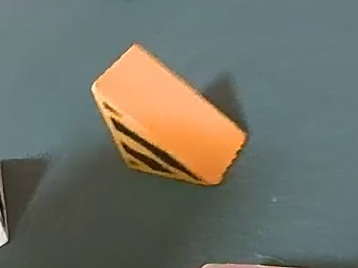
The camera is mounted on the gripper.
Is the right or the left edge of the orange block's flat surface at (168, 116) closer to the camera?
the left edge
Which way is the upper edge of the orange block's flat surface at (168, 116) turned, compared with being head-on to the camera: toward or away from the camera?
away from the camera
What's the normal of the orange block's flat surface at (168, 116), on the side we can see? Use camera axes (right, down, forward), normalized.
x=0.37, y=-0.38, z=-0.85
